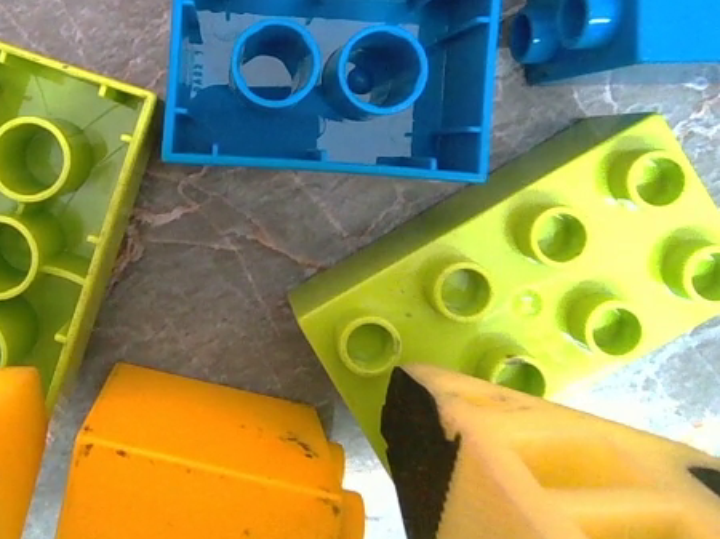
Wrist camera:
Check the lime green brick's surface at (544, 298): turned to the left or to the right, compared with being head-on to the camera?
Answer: right
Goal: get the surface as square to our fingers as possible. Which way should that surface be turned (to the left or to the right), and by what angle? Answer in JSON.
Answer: {"turn": "right", "degrees": 2}
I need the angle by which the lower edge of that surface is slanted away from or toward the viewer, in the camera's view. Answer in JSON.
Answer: {"direction": "away", "degrees": 13}
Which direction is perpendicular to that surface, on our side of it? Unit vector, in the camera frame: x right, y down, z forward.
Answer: x=0.19, y=0.17, z=-0.97
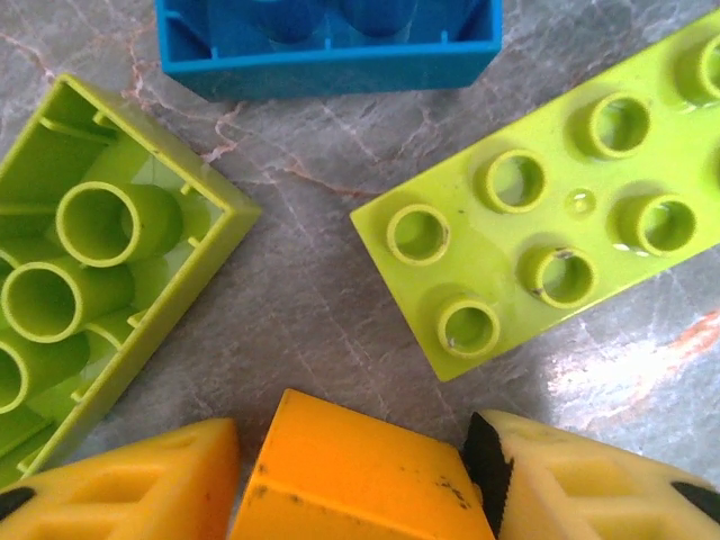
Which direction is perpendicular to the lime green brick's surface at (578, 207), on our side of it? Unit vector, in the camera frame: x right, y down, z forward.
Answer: x=-0.03, y=0.14, z=-0.99
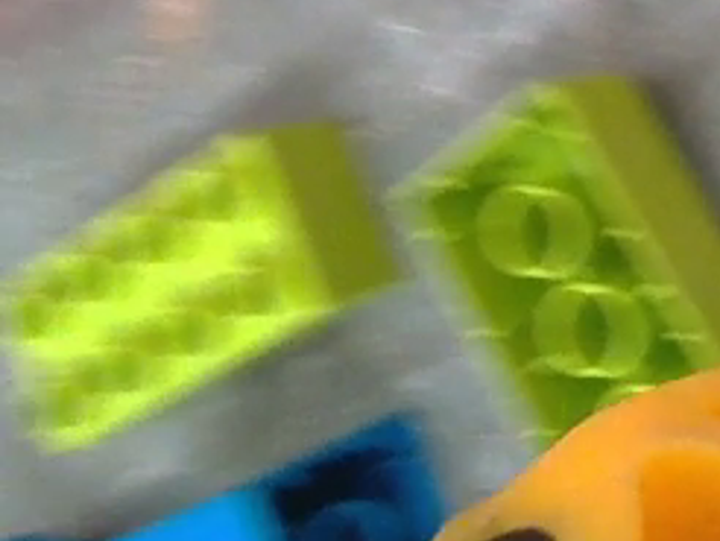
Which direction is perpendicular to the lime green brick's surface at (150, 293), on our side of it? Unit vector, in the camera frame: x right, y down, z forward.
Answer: x=-0.70, y=0.20, z=-0.68
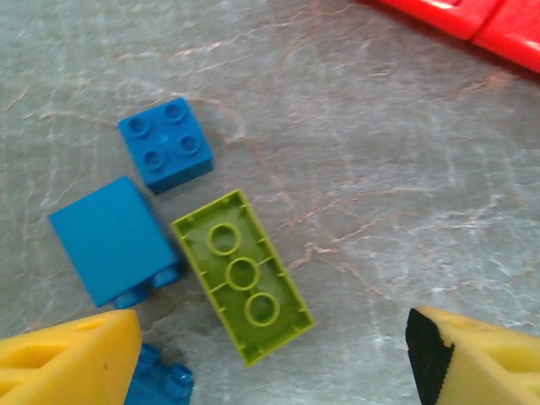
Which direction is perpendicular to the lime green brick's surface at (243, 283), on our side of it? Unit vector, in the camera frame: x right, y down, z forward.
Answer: x=0.08, y=-0.18, z=-0.98
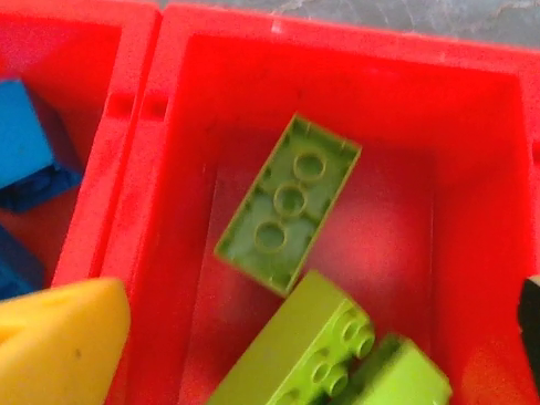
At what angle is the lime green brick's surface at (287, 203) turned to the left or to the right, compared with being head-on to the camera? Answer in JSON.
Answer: {"direction": "none", "degrees": 0}
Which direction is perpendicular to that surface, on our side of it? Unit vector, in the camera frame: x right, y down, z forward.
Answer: x=-0.04, y=-0.17, z=-0.98
